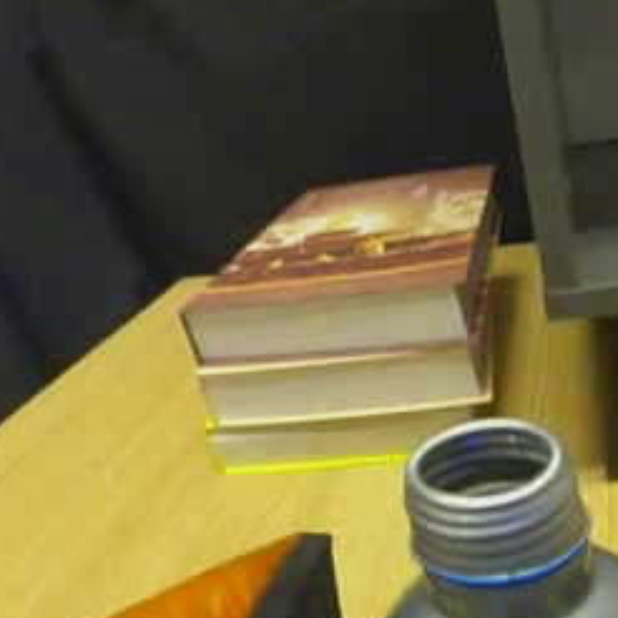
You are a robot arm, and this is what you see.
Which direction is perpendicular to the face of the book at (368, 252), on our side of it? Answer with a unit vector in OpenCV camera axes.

x=-0.28, y=-0.88, z=-0.39

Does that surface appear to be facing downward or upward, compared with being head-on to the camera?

up

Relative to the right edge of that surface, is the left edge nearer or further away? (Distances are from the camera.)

further away

